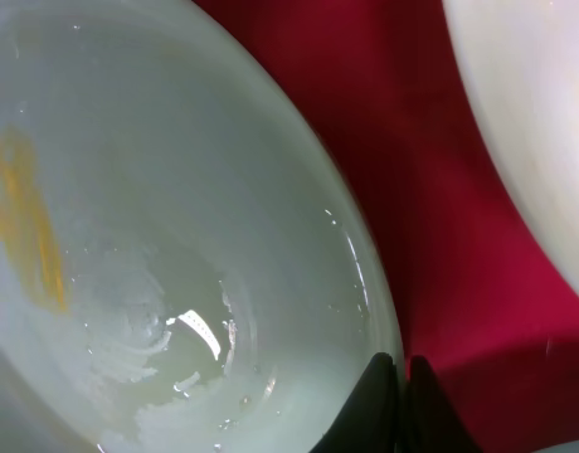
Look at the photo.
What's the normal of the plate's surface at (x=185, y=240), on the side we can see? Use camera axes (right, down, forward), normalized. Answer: x=-0.46, y=0.32, z=-0.83
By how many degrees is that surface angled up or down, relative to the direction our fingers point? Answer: Up by 6 degrees
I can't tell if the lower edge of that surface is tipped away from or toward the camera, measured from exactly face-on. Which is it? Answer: Away from the camera
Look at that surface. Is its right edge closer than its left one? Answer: Yes
